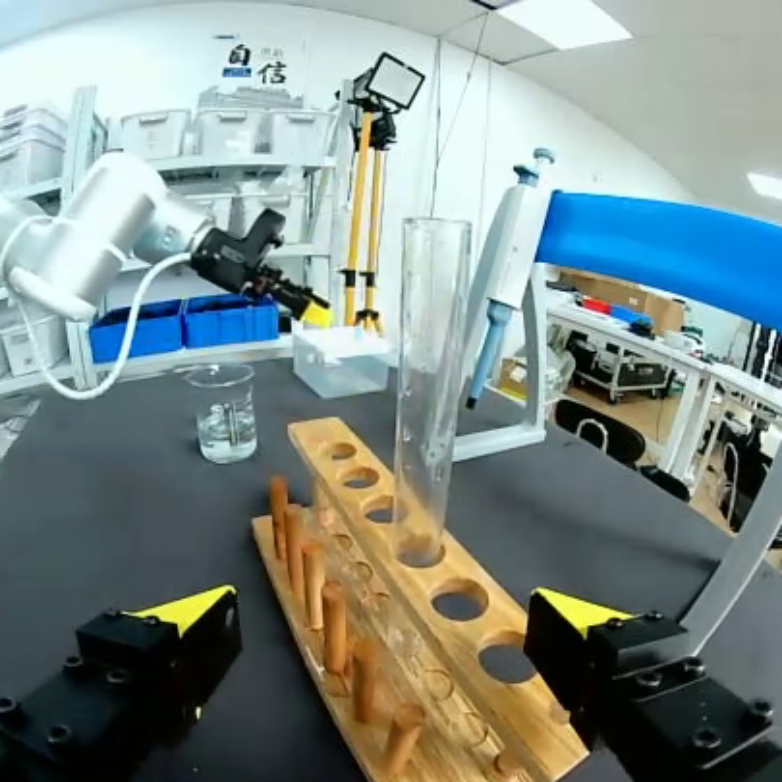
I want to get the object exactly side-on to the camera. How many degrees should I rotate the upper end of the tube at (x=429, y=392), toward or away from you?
turn it away from me by 24 deg
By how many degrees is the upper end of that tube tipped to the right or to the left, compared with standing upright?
to the left by 1 deg
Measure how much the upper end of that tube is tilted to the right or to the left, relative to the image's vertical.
to the right by 5 deg
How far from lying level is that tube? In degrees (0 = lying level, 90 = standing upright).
89 deg
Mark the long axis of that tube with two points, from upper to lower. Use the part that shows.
(x=441, y=219) and (x=412, y=565)
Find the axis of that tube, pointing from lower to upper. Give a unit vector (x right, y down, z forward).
x=0.04, y=-0.94, z=-0.34
